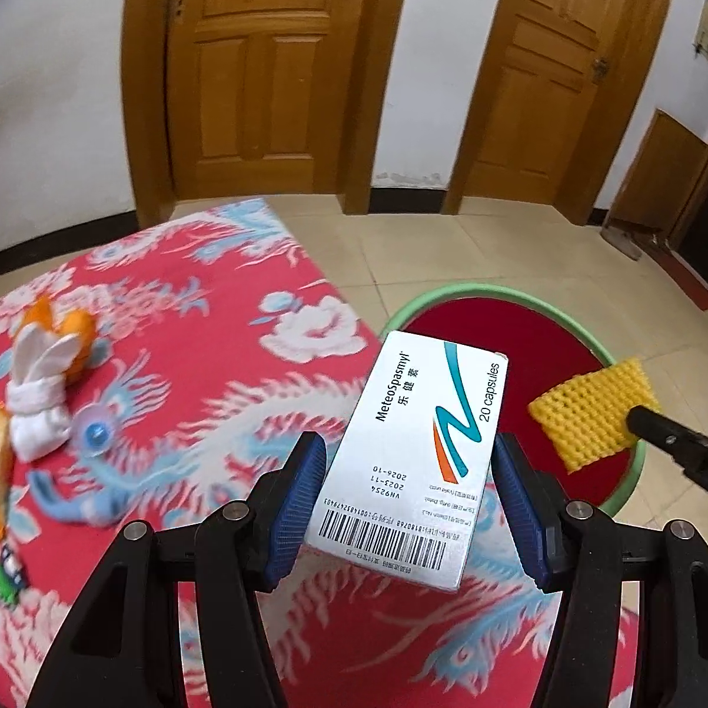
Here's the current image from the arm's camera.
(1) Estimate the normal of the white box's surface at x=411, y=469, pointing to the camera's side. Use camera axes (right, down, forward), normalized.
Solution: x=-0.10, y=-0.62, z=-0.78
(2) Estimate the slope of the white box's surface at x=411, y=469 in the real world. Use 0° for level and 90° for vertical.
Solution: 9°
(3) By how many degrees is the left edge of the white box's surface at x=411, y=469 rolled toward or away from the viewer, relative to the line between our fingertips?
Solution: 1° toward
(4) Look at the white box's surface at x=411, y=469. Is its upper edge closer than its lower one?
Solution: no
